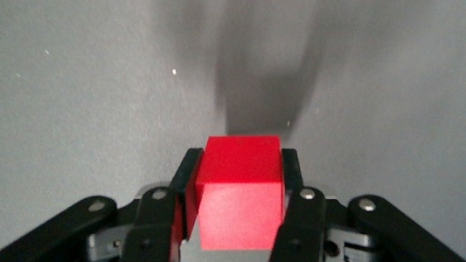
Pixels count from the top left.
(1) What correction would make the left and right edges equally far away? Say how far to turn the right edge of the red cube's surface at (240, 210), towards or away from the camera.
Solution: Turn it away from the camera by 3°
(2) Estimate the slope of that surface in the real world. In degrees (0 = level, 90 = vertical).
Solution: 5°
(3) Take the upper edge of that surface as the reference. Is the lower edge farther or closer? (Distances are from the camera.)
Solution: Farther
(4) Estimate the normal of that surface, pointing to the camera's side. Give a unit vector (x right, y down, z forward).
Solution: x=-0.07, y=0.44, z=-0.89
